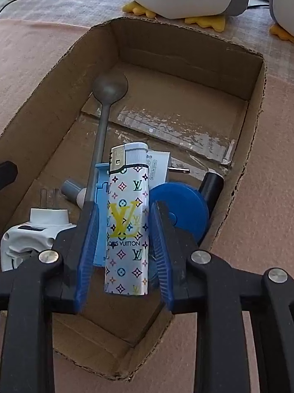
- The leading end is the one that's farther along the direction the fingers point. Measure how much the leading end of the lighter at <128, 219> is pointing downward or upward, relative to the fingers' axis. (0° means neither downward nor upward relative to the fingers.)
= 50° up
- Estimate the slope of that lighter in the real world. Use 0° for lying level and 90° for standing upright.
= 4°
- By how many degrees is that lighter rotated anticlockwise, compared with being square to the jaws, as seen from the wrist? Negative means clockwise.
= -1
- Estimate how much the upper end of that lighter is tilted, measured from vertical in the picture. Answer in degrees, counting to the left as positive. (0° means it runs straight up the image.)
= -1
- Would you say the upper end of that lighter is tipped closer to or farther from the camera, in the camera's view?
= farther
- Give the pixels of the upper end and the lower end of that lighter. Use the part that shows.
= <129, 142> and <127, 295>
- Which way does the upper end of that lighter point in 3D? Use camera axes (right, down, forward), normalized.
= [-0.01, -0.97, 0.22]
